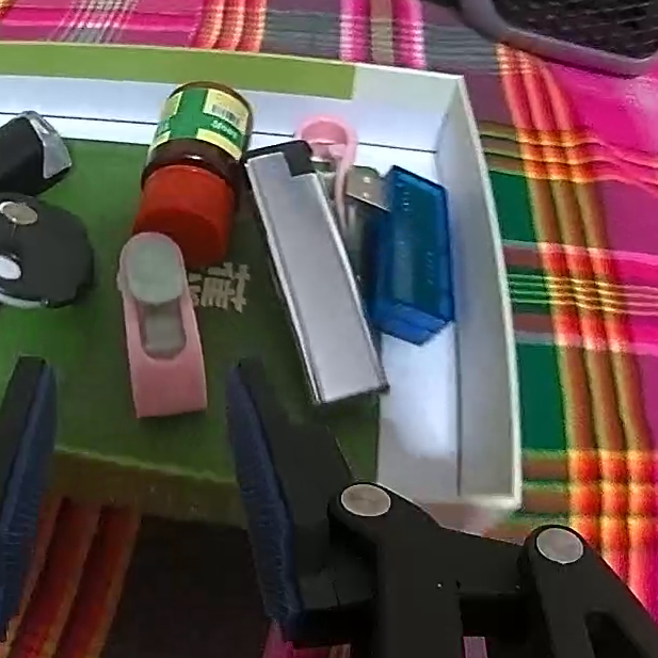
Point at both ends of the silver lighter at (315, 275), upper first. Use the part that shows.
(272, 150) and (353, 402)
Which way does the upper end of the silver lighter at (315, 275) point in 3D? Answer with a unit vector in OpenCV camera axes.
(-0.30, -0.93, 0.20)
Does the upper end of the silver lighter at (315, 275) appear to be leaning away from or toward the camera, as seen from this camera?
away
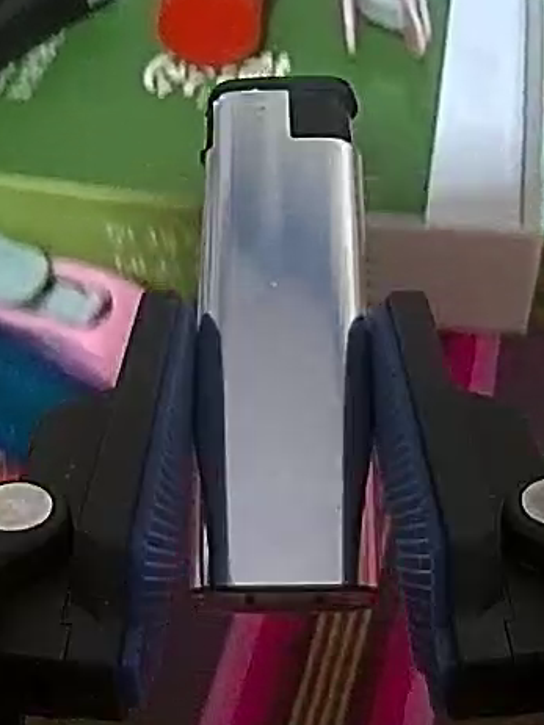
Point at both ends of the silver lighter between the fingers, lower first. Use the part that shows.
(287, 610) and (271, 78)
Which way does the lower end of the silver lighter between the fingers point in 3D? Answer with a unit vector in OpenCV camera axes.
(0.02, 0.94, -0.33)
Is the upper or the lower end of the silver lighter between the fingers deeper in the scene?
upper
